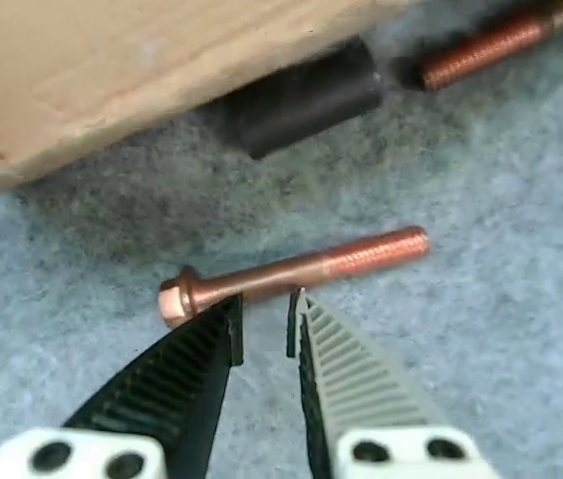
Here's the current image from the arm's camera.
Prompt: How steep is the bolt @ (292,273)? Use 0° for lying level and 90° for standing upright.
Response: 0 deg

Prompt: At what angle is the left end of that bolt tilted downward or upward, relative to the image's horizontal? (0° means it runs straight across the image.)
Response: 13 deg downward

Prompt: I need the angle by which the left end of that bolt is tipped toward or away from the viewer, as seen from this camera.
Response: 4 deg away from the viewer

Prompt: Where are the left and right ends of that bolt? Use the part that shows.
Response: (158,303) and (429,242)

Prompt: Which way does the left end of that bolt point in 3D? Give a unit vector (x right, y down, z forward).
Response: (-0.97, 0.23, 0.06)

